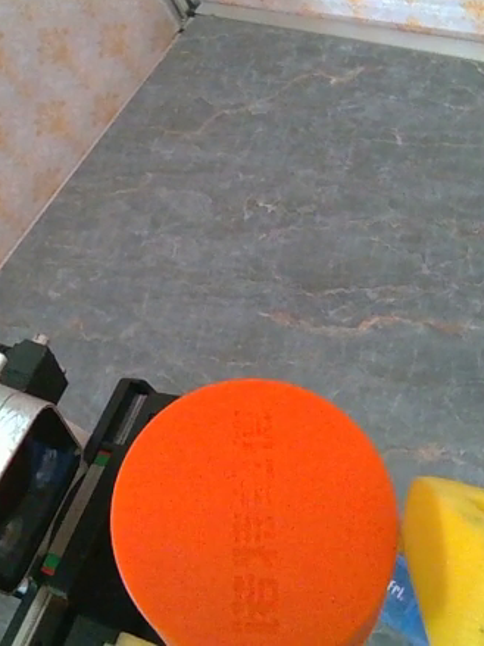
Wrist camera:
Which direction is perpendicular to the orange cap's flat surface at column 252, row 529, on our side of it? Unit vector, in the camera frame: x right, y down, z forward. x=-0.01, y=-0.51, z=-0.86
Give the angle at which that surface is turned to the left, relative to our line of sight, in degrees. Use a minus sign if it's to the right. -1
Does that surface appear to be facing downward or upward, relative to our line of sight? Upward
